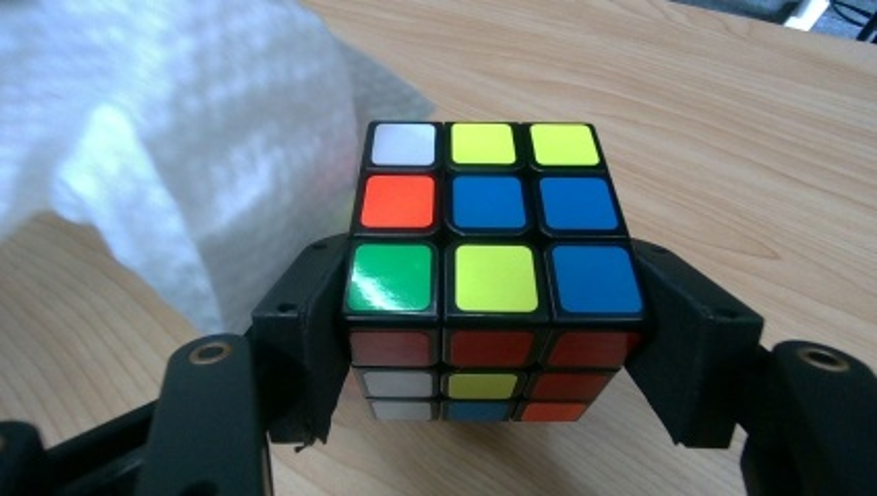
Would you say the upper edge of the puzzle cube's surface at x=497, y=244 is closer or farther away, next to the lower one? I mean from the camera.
Farther away
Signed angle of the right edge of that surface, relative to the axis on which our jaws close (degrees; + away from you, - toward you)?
-1
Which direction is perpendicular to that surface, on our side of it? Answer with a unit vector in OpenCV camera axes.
x=-0.01, y=-0.59, z=-0.80
